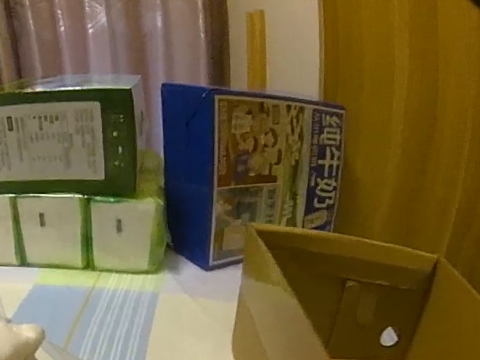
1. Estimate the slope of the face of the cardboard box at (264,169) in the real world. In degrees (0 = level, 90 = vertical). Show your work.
Normal (right, down, forward): (0.70, 0.23, -0.67)
Up: (0.12, -0.96, -0.24)
Result: 89°.
